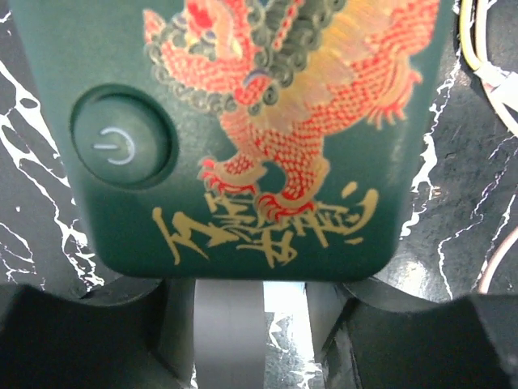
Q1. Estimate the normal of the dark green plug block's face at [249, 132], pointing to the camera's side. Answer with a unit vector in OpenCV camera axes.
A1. x=-0.04, y=0.47, z=-0.88

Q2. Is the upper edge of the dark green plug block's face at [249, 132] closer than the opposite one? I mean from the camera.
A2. Yes

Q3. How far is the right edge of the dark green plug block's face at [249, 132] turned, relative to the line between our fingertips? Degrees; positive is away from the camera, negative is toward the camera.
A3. -2

